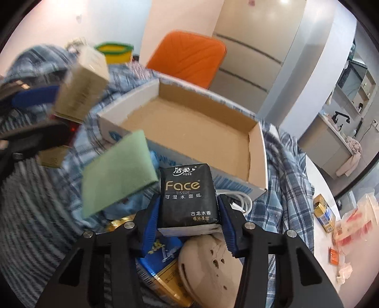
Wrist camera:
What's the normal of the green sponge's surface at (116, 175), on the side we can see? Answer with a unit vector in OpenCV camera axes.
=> [-0.29, -0.53, -0.80]
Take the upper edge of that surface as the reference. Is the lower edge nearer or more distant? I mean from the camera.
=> Nearer.
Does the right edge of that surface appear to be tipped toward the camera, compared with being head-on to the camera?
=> Yep.
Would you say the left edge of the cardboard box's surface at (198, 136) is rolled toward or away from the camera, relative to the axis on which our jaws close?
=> Toward.
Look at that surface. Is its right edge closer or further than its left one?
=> Further.
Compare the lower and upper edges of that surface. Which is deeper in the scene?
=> Upper.
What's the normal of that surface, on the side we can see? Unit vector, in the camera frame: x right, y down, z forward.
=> [0.26, -0.64, -0.72]
